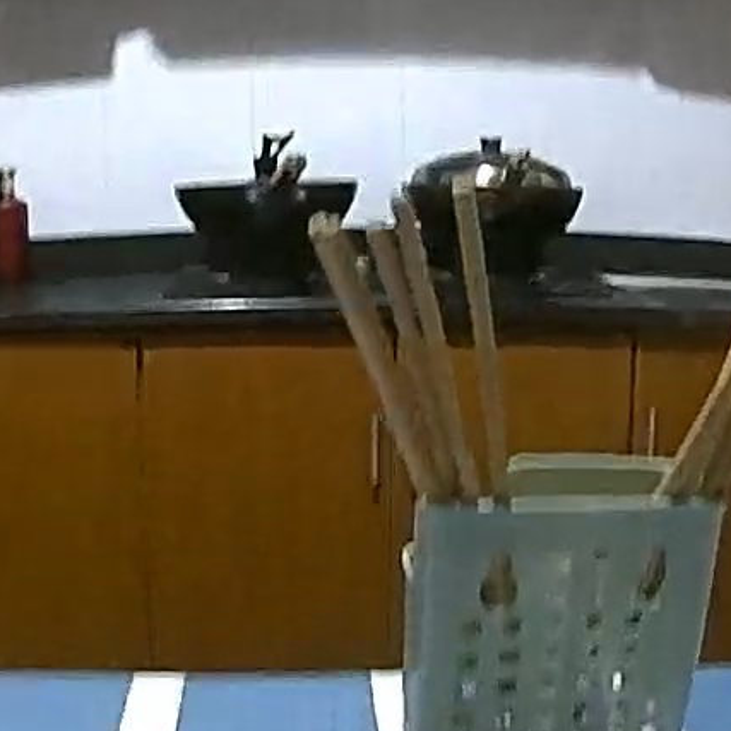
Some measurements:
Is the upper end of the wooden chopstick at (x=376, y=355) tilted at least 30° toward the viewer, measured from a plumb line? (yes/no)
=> no
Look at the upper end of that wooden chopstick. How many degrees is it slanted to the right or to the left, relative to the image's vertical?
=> 21° left
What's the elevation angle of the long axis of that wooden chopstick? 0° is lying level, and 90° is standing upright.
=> 63°
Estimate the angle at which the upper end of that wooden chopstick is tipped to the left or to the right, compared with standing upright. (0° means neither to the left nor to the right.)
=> 21° left
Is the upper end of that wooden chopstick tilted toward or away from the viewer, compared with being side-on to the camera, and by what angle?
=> 25° toward
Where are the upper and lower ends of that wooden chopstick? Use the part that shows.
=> (x=319, y=213) and (x=430, y=498)
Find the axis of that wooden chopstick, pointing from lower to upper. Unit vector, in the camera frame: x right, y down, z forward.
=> (-0.33, -0.84, -0.42)
